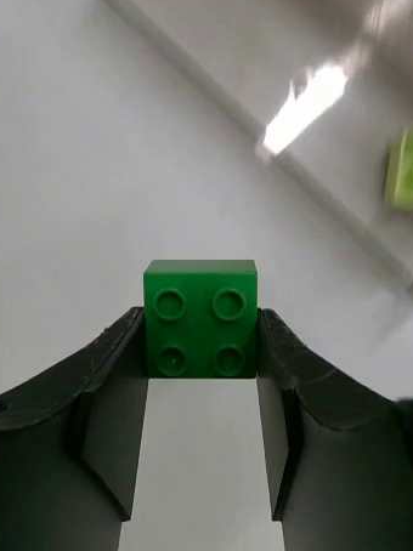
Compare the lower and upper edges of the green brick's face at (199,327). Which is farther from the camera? The lower edge.
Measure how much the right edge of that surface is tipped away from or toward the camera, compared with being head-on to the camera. 5 deg toward the camera.
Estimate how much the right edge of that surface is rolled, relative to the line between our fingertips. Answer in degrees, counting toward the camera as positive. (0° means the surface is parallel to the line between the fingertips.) 2
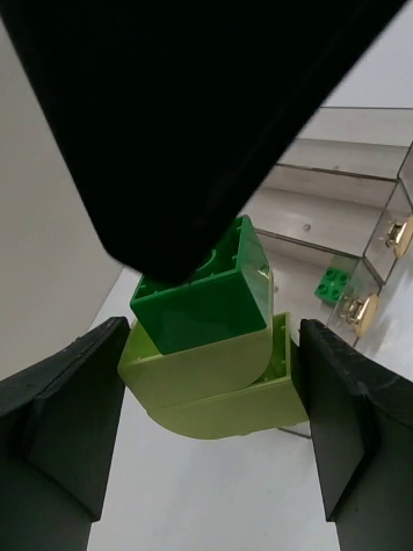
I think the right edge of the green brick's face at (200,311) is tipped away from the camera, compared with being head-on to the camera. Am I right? Nope.
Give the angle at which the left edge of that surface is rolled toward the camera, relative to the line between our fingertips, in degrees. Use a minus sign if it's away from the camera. -5
